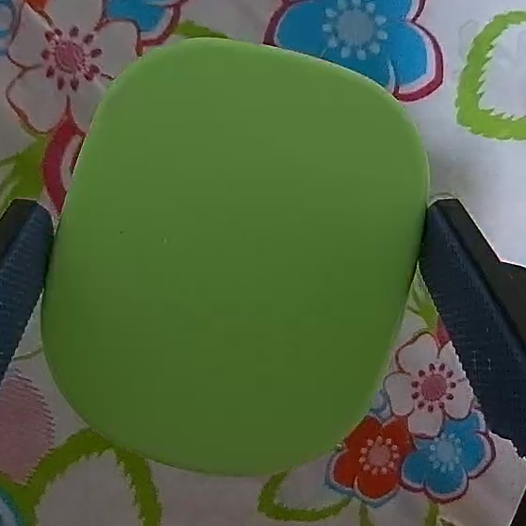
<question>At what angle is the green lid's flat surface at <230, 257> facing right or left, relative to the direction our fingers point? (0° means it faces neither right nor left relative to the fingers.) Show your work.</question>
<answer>Normal (right, down, forward): (0.03, 0.07, -1.00)
Fingers: (-0.04, -0.58, 0.82)
Result: 1 degree left.</answer>
